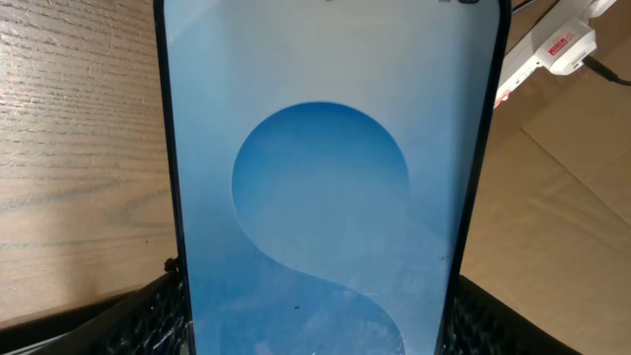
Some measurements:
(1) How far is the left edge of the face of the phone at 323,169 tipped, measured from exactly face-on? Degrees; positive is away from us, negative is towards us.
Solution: 0
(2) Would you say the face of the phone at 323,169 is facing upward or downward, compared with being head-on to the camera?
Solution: Down.
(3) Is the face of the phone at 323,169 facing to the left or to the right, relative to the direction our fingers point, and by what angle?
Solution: 1° left.
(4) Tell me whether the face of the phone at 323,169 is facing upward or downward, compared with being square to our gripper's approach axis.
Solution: Up.
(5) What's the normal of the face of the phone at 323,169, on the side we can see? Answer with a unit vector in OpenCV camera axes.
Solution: (-0.03, 0.30, -0.95)
